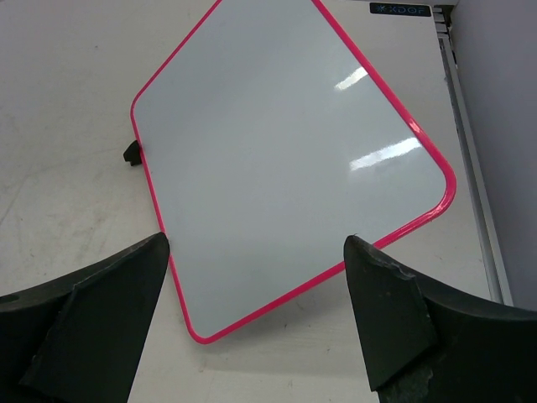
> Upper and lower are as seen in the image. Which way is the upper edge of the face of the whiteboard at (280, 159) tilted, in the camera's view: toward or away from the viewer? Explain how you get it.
Normal (right, down, forward): (-0.57, -0.17, -0.81)
Result: away from the viewer
